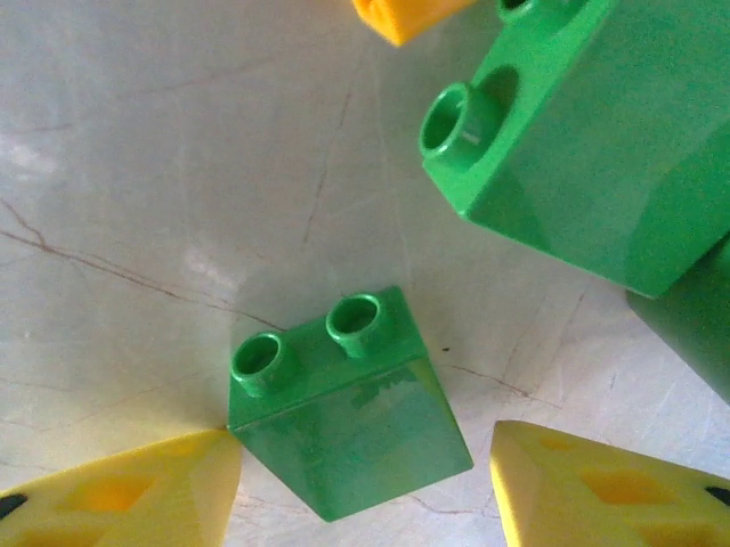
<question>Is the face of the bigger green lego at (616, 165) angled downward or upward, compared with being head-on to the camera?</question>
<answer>Downward</answer>
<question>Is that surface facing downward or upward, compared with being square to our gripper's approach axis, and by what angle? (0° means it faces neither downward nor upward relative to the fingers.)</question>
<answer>10 degrees downward</answer>
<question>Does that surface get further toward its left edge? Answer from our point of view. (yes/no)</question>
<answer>No</answer>
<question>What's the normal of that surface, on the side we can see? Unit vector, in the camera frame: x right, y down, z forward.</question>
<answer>[0.20, 0.57, -0.79]</answer>
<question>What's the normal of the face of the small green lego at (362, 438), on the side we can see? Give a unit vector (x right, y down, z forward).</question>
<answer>[0.19, 0.59, -0.79]</answer>
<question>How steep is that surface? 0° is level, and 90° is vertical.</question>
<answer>1 degree</answer>
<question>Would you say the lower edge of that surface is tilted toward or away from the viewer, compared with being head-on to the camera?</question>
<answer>Away from the viewer</answer>
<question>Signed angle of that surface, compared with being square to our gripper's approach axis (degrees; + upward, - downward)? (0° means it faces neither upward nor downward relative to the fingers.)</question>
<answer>-11</answer>
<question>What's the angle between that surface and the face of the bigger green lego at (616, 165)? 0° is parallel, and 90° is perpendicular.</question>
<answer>1 degree</answer>
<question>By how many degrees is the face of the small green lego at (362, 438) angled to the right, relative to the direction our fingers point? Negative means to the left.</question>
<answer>10</answer>
